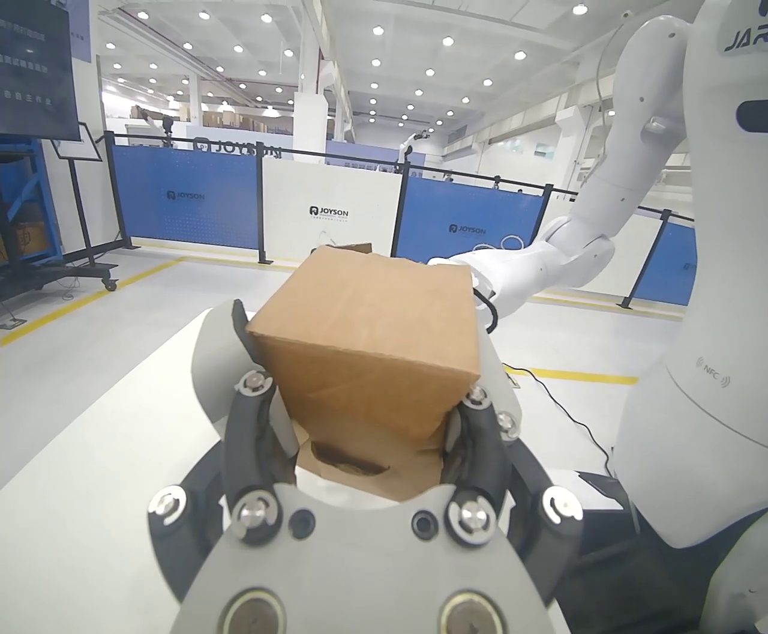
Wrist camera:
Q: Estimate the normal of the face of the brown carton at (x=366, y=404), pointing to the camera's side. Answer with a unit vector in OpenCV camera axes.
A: (-0.16, 0.55, -0.82)
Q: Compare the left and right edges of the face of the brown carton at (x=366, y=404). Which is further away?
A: left
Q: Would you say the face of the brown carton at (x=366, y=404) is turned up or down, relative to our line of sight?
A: down
